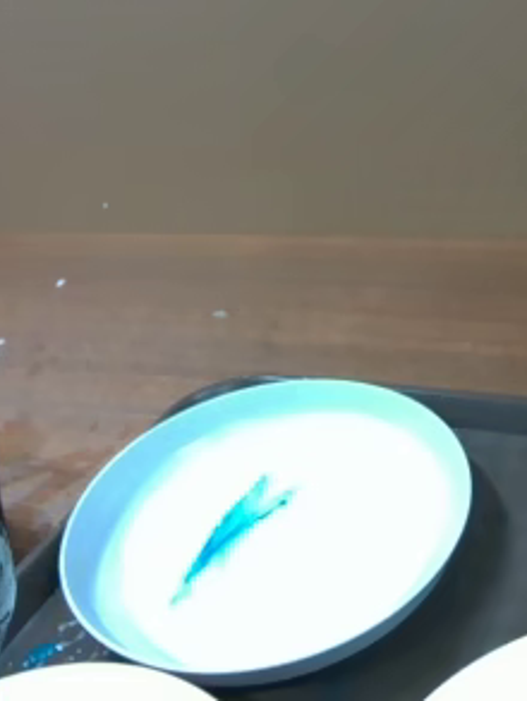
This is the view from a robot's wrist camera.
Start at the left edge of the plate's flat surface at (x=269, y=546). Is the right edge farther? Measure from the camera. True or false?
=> false
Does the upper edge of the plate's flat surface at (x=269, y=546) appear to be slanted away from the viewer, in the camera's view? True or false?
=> true
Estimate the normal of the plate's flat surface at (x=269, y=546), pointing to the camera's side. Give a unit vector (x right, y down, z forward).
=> [-0.19, -0.84, -0.51]
